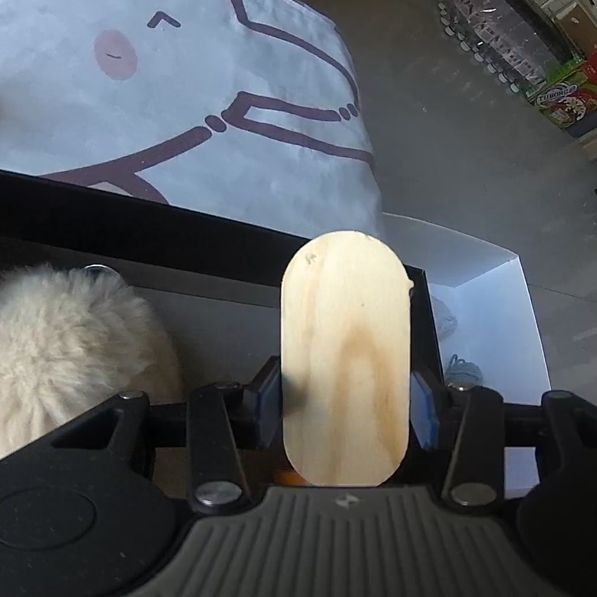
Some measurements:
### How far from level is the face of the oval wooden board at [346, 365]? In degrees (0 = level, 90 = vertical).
40 deg

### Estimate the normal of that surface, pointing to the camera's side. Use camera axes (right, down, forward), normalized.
(-0.12, -0.16, -0.98)

